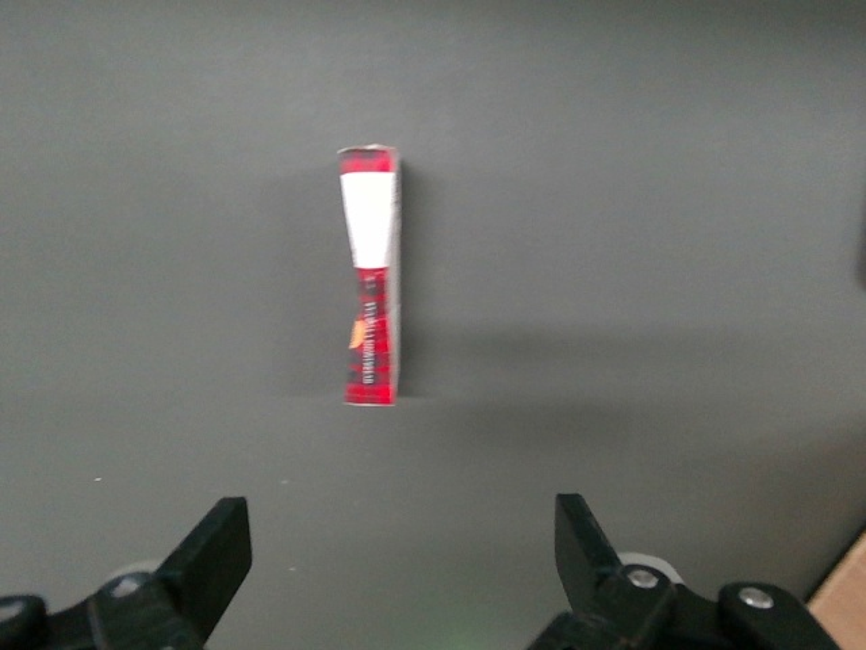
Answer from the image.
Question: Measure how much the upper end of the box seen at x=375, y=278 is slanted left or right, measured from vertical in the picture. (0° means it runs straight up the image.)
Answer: Left by 2°

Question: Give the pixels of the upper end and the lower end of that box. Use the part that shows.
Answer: x=371, y=145 and x=380, y=405

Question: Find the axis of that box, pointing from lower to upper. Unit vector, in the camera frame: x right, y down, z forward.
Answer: (-0.01, -0.98, -0.21)

